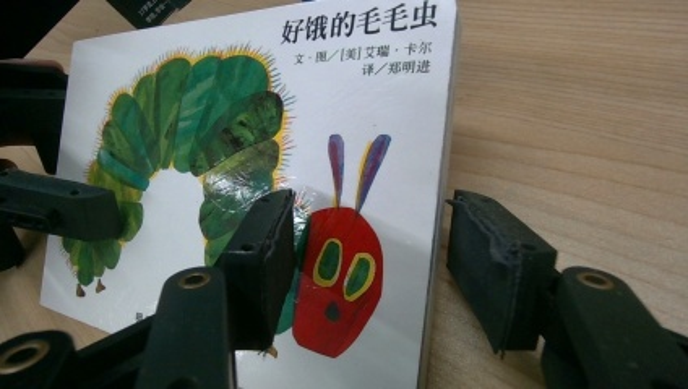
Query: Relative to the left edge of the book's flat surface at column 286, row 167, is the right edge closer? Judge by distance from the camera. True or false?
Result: True
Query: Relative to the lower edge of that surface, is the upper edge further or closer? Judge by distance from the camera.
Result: Further
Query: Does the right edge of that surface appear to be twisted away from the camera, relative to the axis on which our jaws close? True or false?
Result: False
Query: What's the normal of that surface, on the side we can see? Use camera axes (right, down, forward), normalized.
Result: (-0.38, -0.12, -0.92)
